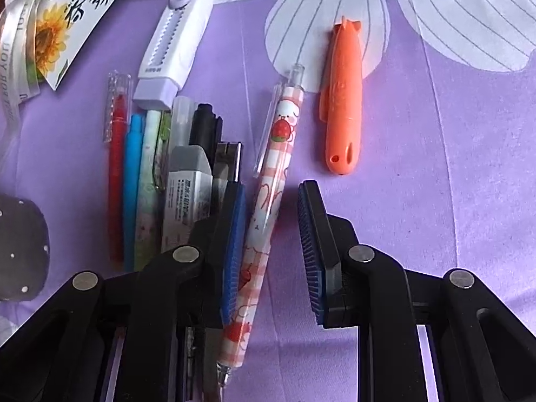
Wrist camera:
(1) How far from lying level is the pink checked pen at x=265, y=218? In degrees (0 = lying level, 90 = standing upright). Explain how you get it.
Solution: Ends: lower x=230, y=368; upper x=297, y=65
Axis, upper to lower (right, down, forward): [-0.21, 0.97, -0.08]
Up: [-0.32, -0.11, -0.94]
Result: 2 degrees
